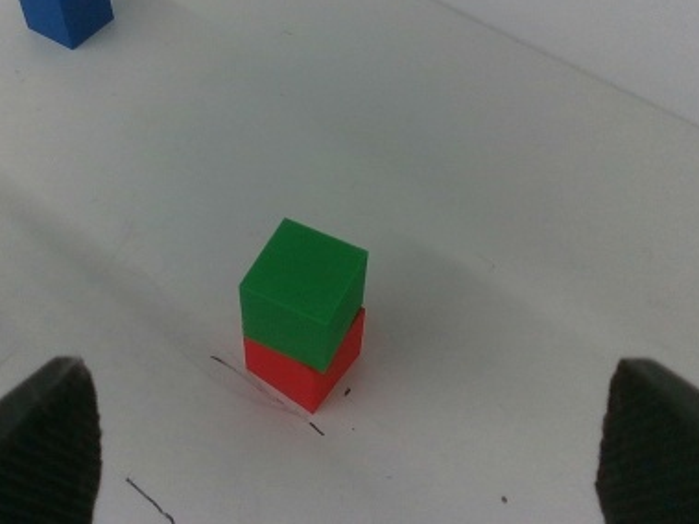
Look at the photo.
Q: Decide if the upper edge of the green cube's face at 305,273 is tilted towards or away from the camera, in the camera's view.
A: Away
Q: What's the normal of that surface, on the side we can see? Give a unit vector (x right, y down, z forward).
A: [0.08, -0.53, -0.84]
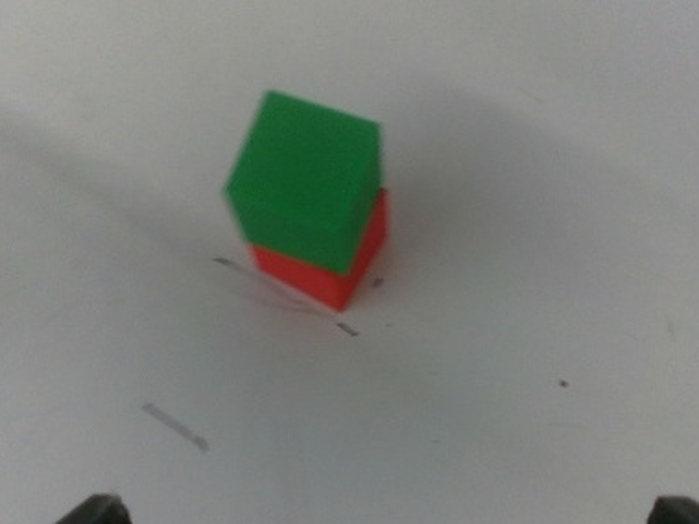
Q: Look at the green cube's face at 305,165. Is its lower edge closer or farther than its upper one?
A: Closer
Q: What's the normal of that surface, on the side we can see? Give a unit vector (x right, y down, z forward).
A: [-0.03, -0.35, -0.94]
